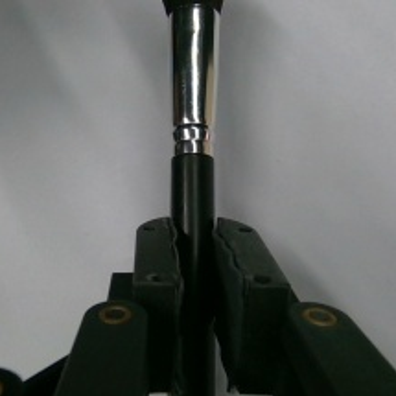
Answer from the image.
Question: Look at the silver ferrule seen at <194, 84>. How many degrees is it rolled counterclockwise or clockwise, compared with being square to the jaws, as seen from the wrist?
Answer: 3° clockwise

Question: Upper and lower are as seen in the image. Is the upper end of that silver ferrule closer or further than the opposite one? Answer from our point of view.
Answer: Further

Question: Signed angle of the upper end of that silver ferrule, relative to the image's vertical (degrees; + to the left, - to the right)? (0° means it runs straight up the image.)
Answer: -3

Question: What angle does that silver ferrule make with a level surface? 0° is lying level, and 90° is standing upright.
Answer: 11°

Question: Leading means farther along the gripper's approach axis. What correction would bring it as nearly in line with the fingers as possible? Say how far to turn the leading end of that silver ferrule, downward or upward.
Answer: Turn it 67° downward

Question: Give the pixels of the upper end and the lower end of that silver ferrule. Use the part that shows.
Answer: <198, 6> and <190, 154>

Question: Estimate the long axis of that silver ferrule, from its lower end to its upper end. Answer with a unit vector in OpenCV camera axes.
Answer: (0.04, -0.99, 0.16)

